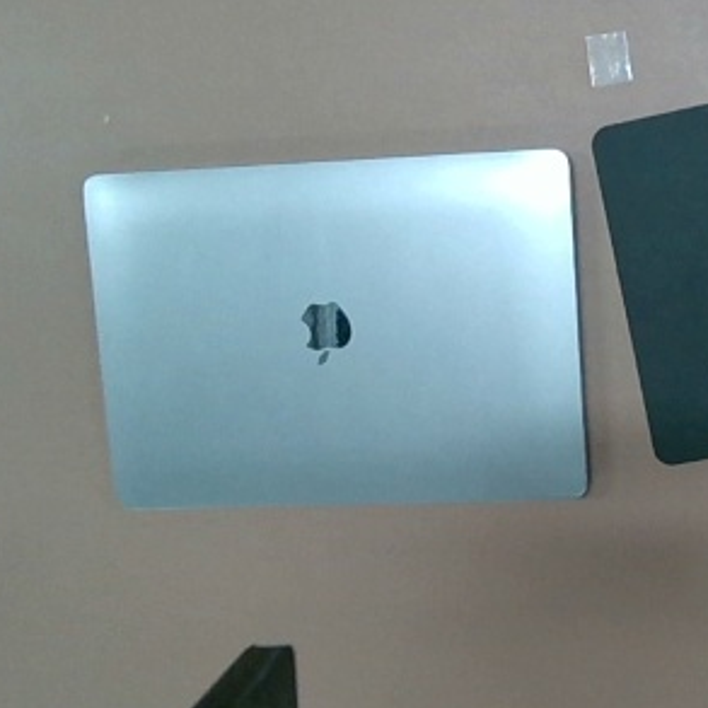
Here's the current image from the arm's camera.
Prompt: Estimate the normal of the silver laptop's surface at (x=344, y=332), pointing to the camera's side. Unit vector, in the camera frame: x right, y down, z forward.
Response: (-0.35, 0.16, -0.92)

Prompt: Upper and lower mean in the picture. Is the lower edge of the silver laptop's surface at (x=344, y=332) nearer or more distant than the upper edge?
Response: More distant

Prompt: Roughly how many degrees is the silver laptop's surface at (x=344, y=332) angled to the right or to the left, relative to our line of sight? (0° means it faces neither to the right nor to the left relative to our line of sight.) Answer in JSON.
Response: {"direction": "left", "degrees": 21}

